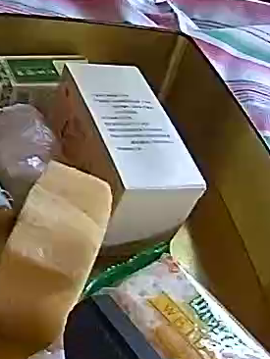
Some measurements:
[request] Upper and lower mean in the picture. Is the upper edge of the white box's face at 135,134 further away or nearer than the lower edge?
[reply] further away
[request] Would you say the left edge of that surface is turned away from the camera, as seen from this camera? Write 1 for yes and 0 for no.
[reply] 0
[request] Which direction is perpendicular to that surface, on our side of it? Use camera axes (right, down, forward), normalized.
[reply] [0.37, -0.69, -0.63]
